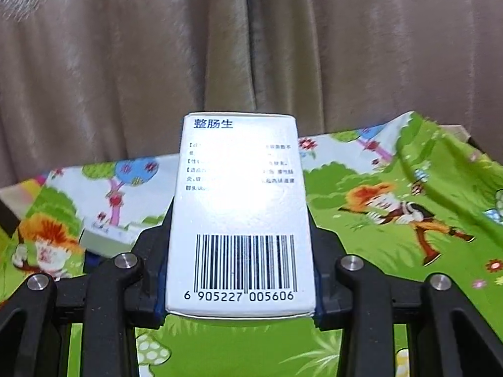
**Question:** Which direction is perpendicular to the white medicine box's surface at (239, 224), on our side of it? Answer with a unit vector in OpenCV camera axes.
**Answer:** x=0.05, y=-0.45, z=-0.89

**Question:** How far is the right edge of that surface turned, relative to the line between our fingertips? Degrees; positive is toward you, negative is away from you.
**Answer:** 0

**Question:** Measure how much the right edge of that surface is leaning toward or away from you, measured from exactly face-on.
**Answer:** 1° away

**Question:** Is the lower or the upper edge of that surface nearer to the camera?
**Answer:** lower

